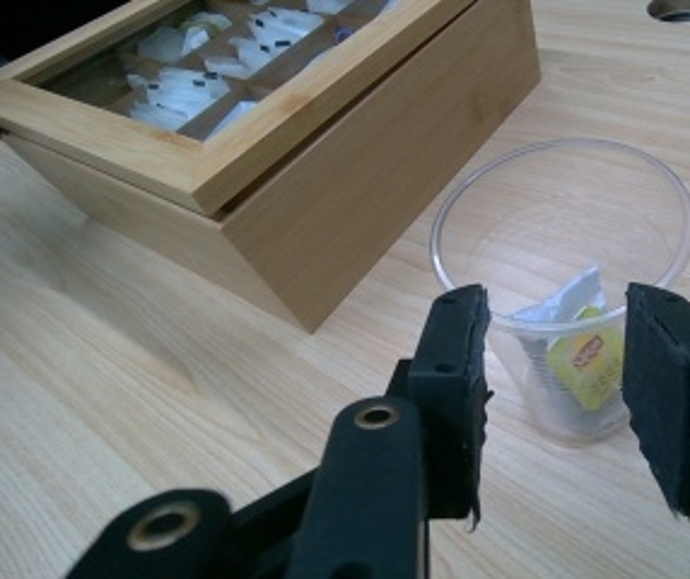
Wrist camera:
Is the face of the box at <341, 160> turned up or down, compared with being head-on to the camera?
Down.
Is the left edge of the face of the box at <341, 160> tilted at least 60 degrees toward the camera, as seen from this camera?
No.
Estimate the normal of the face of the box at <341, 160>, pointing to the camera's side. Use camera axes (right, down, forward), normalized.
(0.66, 0.31, -0.69)
